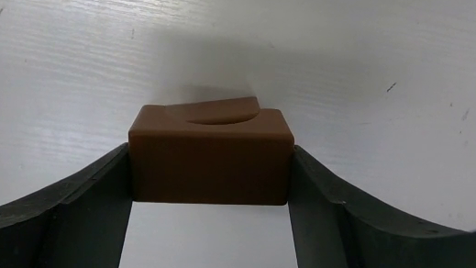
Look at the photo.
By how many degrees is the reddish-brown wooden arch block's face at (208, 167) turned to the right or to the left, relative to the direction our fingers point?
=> 1° to the left
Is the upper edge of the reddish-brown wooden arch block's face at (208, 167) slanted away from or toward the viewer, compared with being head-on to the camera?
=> toward the viewer
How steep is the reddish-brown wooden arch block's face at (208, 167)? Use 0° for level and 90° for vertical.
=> 2°
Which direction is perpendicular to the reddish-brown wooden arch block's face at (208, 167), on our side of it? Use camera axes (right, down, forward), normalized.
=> x=0.01, y=0.40, z=-0.92
